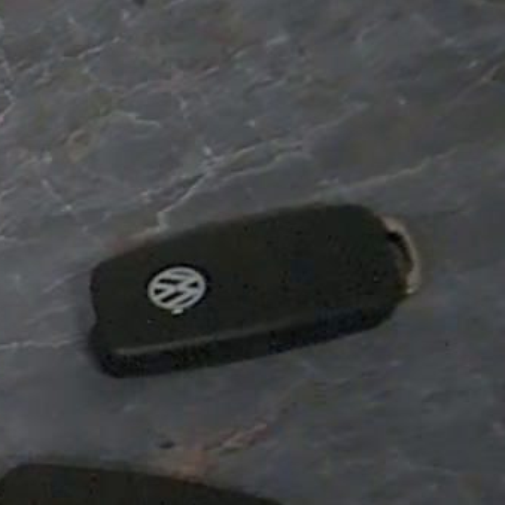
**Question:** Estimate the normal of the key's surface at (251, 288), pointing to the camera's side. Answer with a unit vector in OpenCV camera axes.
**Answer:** [0.19, -0.57, -0.80]

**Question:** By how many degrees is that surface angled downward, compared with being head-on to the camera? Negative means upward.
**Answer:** -34

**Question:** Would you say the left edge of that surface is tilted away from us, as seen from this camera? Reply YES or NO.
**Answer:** NO

